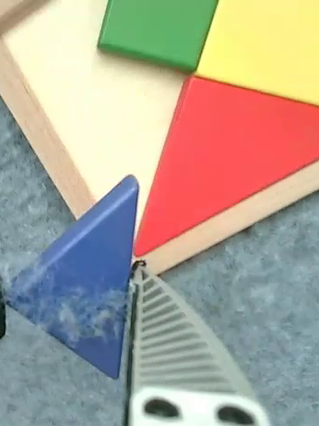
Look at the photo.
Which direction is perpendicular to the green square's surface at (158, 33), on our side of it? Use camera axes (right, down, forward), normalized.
[0.18, 0.25, -0.95]
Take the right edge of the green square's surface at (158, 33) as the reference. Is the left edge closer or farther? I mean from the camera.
Closer.
